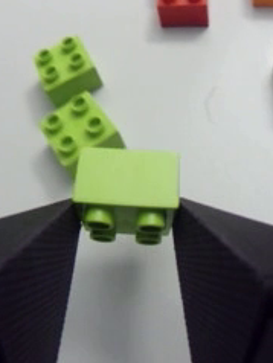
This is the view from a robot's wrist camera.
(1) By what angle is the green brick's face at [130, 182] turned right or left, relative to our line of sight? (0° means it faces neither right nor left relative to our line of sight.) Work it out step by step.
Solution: Normal (right, down, forward): [0.00, -0.36, -0.93]
Result: 1 degree left
